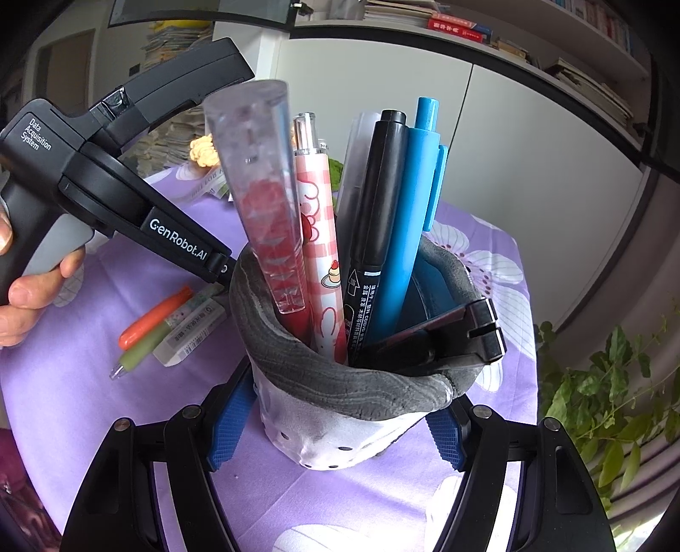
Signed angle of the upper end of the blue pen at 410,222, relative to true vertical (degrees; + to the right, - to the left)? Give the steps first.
Ends: upper 433,98; lower 377,344
Axis, lower to upper (right, down, forward): x=0.13, y=-0.88, z=-0.45
Up: x=0.17, y=-0.76, z=-0.63
Result: -6

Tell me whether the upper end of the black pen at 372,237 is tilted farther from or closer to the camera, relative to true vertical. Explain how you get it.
Ends: upper 393,110; lower 347,365
Axis, lower to upper (right, down, forward): x=0.14, y=-0.91, z=-0.38
Up: x=0.17, y=-0.76, z=-0.63
Result: farther

